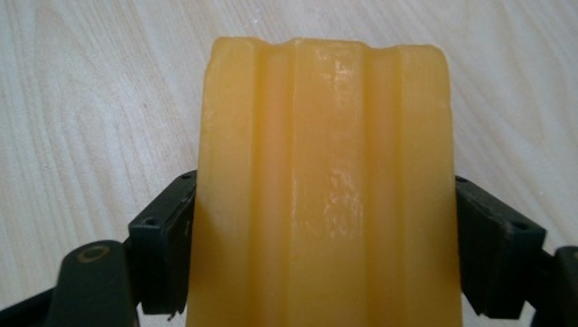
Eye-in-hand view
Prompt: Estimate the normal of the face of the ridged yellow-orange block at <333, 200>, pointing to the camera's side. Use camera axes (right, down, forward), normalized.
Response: [0.00, -0.09, -1.00]

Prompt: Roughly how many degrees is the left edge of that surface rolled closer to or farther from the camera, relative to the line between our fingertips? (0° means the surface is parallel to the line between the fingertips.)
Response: 0°

